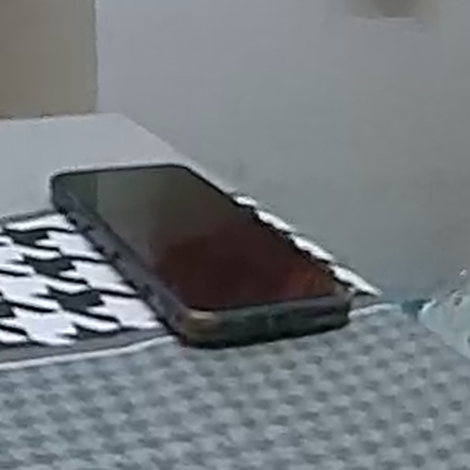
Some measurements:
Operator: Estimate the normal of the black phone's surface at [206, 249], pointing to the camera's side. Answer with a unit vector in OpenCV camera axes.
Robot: x=0.09, y=-0.92, z=-0.37
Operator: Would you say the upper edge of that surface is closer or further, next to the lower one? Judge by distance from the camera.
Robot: Further.
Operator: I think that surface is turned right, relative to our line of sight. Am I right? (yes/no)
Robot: Yes.
